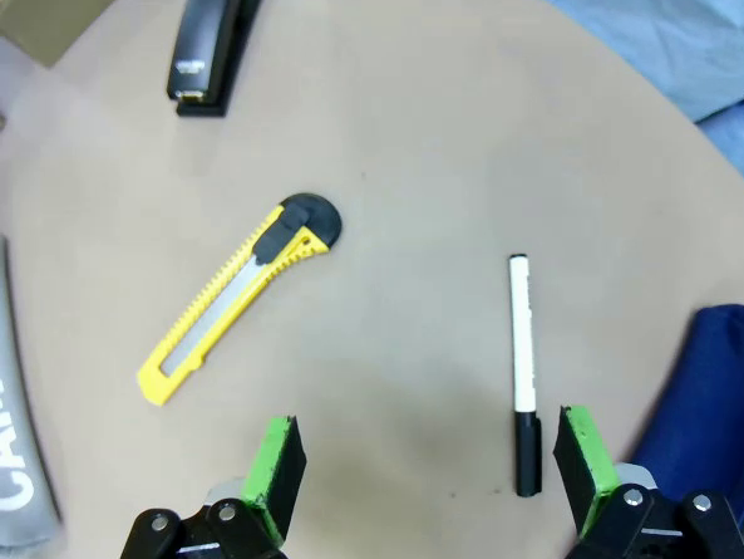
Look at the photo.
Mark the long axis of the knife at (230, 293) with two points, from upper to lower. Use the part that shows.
(324, 196) and (143, 396)
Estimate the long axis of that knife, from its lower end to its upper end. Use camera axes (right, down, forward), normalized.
[0.69, -0.72, 0.06]
